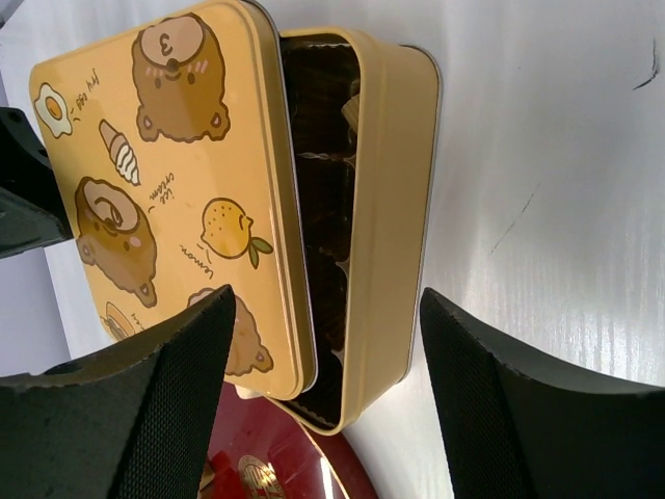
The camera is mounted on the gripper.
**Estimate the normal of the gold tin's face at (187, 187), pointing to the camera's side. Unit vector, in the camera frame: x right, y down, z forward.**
(-0.58, 0.30, -0.76)

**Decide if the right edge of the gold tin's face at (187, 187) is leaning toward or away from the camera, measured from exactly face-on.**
toward the camera

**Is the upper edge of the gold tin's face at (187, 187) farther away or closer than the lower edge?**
closer

